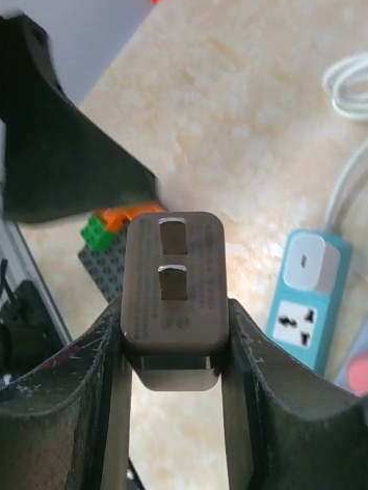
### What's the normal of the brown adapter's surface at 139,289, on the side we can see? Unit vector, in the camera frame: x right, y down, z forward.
(-0.02, -0.51, -0.86)

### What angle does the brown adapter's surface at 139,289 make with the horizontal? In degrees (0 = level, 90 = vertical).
36 deg

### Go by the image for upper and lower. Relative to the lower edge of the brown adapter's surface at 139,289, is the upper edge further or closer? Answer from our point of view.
Further

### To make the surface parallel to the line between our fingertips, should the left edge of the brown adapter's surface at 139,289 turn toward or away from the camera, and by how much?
Turn it toward the camera by 1 deg

